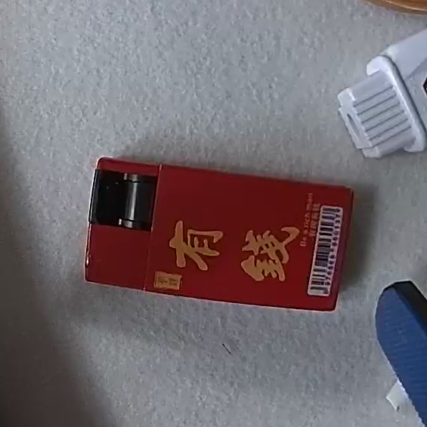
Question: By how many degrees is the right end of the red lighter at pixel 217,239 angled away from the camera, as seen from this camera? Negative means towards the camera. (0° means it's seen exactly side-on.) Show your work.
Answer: Ends: right 346,255; left 88,218
Axis, left to right (right, down, forward): [0.99, 0.15, 0.04]
Result: 3

